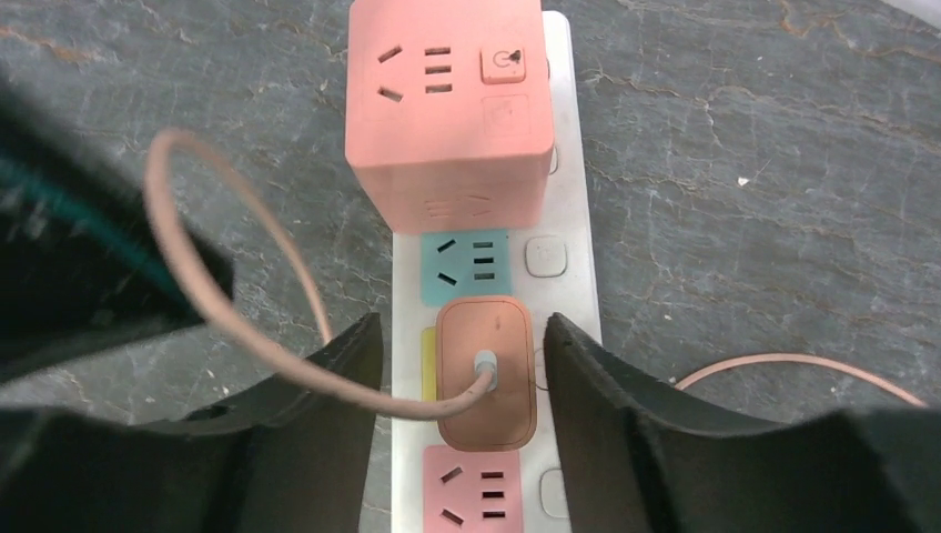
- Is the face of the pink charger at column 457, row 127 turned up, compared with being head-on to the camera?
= Yes
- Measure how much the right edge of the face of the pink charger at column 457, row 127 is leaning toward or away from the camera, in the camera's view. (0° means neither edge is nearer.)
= 6 degrees toward
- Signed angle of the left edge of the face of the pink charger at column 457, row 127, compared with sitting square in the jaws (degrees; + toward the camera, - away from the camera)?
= -4
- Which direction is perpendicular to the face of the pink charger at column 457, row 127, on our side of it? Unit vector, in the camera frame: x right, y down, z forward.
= x=-0.07, y=-0.24, z=-0.97
